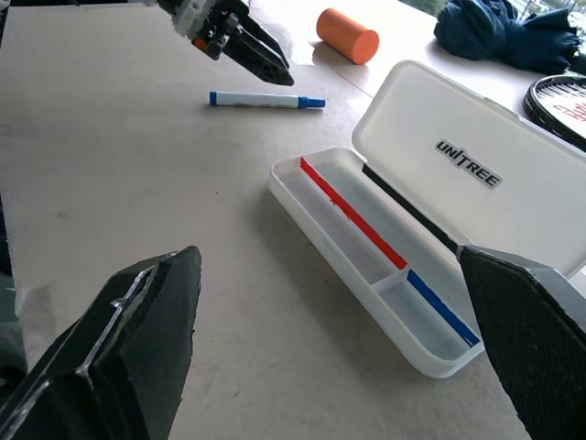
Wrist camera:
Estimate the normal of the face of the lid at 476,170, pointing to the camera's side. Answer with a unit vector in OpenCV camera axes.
x=-0.71, y=0.05, z=-0.70
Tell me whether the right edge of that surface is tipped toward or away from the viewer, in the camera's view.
Toward.
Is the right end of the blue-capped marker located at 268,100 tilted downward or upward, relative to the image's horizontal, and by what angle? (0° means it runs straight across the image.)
3 degrees down.
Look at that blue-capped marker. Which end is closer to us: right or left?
Left.
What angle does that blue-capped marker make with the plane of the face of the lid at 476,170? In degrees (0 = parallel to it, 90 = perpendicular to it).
60 degrees.
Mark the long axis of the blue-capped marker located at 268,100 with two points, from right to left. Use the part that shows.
325,104 and 210,97
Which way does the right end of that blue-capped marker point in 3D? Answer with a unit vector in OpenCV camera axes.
x=0.97, y=-0.02, z=0.26
